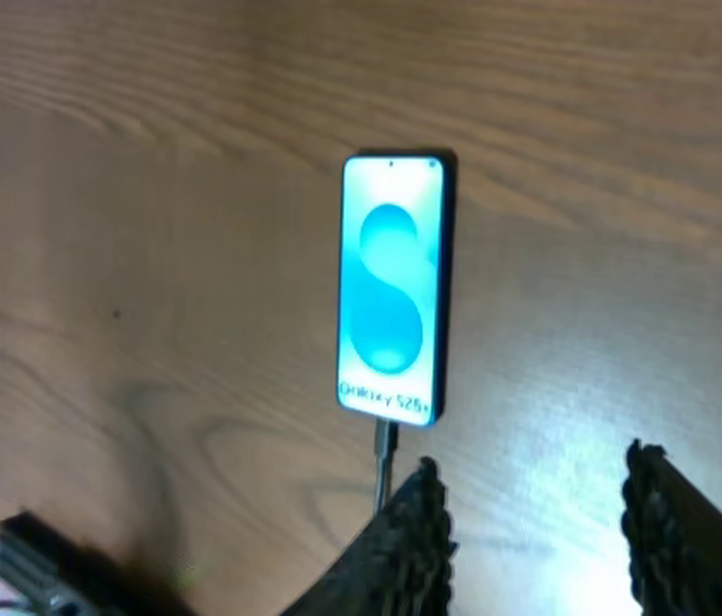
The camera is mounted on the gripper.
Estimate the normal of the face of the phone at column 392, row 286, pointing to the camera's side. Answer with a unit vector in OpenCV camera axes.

(-0.65, 0.10, -0.75)

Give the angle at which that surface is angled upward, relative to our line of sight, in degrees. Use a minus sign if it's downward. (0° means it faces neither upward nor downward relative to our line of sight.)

-5

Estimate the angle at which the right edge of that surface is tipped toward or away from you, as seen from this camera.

38 deg toward

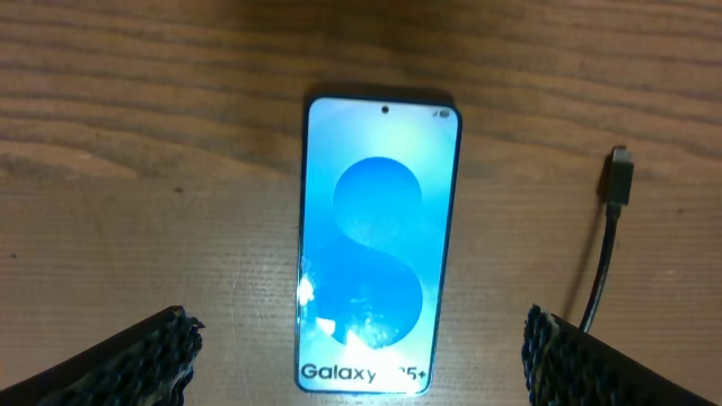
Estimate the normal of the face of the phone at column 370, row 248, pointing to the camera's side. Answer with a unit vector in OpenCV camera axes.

(0.04, 0.19, -0.98)

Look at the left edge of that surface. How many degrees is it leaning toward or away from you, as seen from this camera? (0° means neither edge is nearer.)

4 deg toward

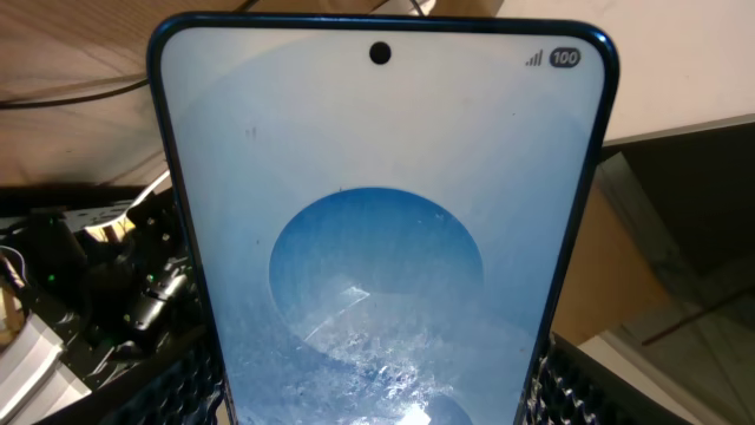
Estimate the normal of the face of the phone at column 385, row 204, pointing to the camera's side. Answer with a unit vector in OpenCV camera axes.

(-0.03, 0.39, -0.92)

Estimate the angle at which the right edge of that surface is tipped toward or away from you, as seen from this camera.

1 deg toward

